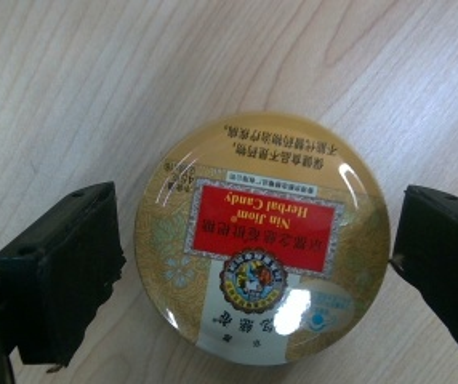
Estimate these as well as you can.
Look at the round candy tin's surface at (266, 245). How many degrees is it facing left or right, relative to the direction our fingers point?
Left by 1 degree

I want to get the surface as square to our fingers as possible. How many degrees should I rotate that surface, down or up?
Turn it down by 15 degrees

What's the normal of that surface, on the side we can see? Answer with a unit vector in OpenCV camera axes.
x=-0.01, y=0.04, z=-1.00

